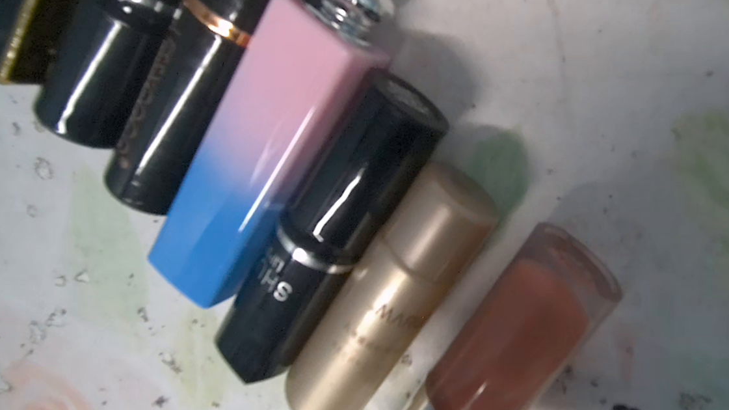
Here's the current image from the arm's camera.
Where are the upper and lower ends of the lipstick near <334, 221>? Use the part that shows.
<419, 92> and <233, 375>
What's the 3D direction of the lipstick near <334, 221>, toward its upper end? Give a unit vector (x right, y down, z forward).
(0.52, -0.74, -0.43)
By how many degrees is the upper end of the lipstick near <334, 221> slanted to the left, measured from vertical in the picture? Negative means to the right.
-33
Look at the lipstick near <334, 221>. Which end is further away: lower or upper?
Lower.
